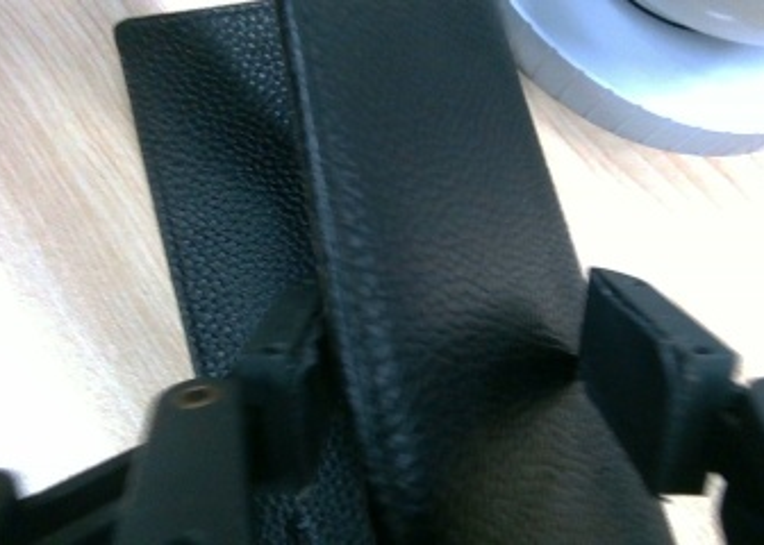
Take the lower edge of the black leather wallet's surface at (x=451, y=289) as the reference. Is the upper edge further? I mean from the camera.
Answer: yes
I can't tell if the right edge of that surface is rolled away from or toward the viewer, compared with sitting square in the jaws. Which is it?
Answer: away
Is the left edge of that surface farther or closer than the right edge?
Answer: closer
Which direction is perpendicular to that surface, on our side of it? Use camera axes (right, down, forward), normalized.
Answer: (0.49, -0.32, -0.81)
